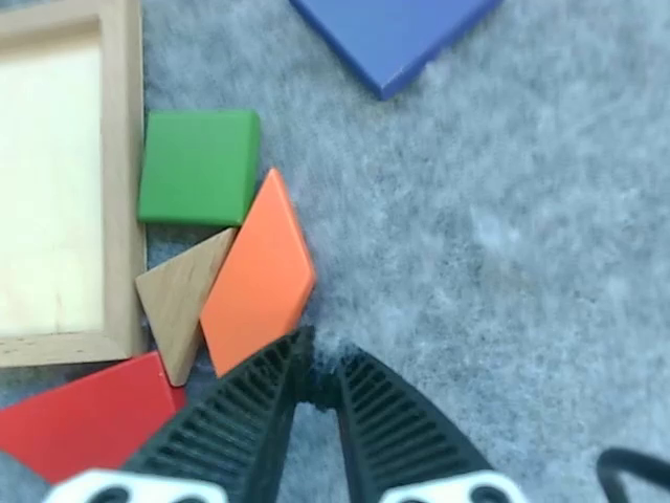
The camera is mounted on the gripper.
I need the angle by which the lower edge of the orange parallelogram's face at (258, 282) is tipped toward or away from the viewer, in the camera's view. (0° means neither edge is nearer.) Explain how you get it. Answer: Normal (right, down, forward): (-0.23, -0.16, -0.96)
Result: toward the viewer by 6°
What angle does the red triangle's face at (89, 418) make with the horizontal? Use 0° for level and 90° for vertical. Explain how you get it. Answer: Normal (right, down, forward): (-0.19, -0.08, -0.98)
Up: (-0.19, -0.14, -0.97)
Result: 4°
